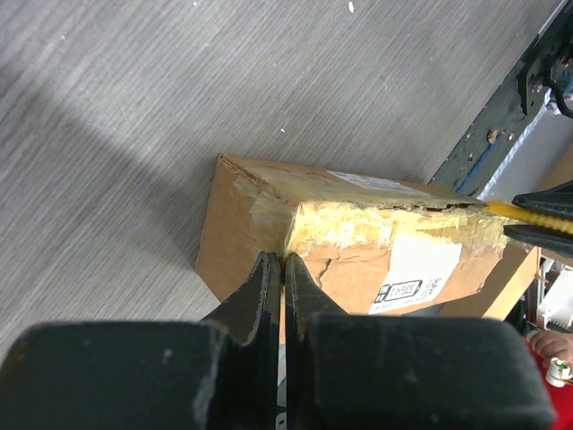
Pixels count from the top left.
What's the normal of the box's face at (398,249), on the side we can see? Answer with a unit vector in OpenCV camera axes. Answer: [0.58, 0.35, -0.74]
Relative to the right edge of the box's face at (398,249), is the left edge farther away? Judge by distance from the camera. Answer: No.
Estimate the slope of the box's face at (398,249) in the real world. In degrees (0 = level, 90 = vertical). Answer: 3 degrees.
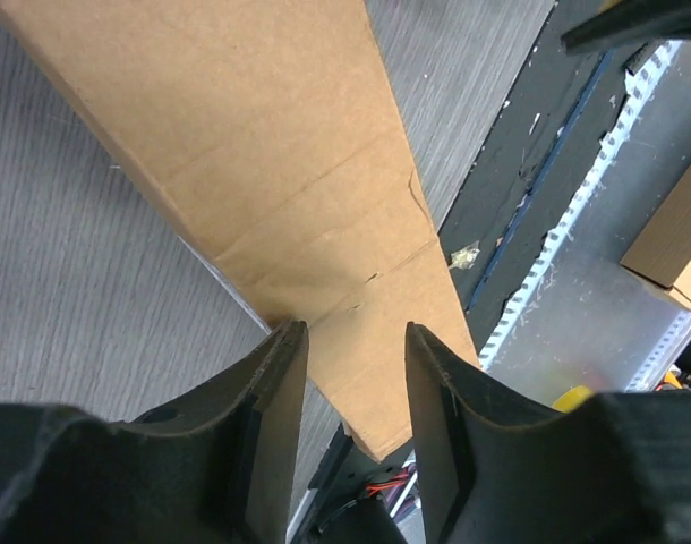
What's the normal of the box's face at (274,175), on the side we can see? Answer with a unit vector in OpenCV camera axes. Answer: [0.49, 0.45, -0.75]
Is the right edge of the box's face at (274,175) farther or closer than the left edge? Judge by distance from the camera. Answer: Farther.
